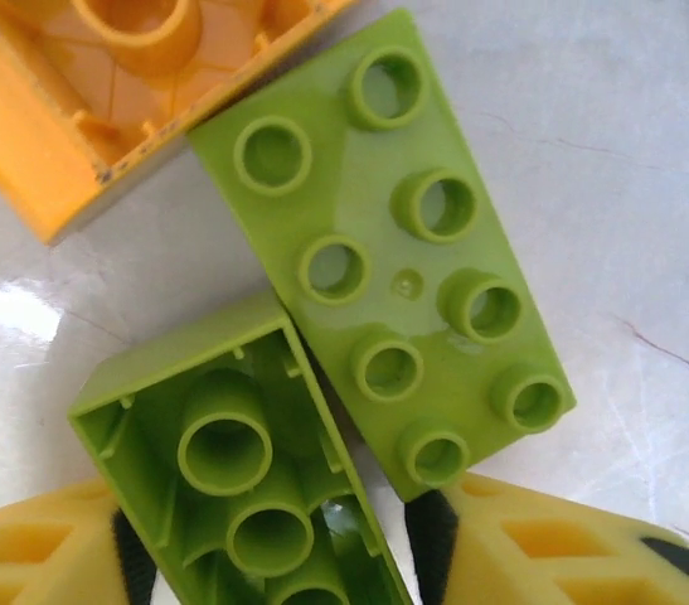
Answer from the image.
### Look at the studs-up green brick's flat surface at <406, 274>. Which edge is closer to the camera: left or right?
Left

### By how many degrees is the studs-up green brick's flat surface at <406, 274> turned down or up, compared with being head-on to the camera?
Down by 12 degrees

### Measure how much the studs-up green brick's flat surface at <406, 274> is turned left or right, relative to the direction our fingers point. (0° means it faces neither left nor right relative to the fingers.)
Right by 5 degrees

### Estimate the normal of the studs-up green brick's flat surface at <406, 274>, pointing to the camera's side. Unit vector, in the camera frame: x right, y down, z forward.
x=0.22, y=0.24, z=-0.94

